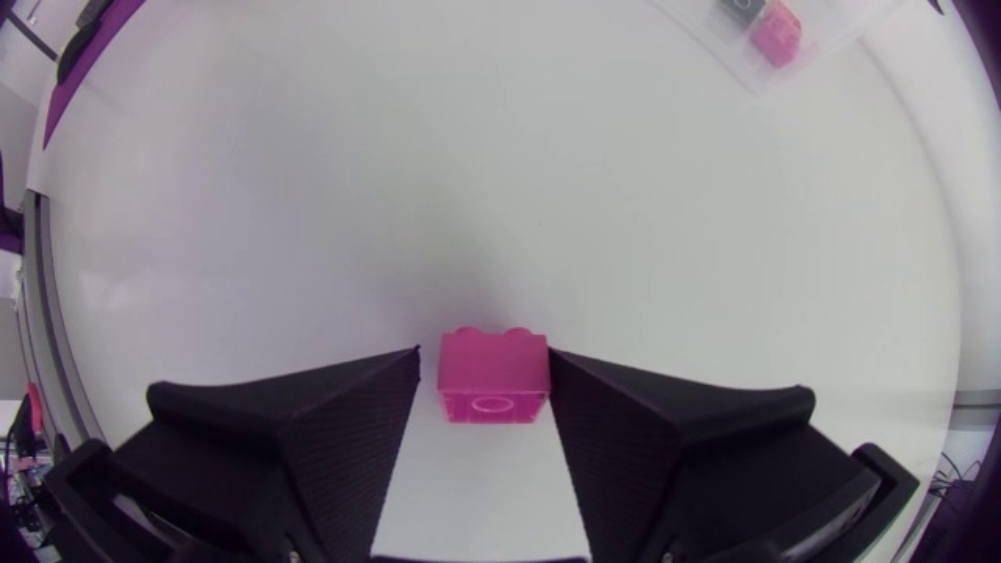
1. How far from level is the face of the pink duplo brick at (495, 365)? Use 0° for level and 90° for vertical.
21°
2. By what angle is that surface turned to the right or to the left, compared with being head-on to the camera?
to the right by 1°
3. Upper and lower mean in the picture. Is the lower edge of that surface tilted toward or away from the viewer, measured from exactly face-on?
toward the viewer
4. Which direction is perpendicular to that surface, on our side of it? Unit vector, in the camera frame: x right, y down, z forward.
x=0.02, y=-0.46, z=-0.89
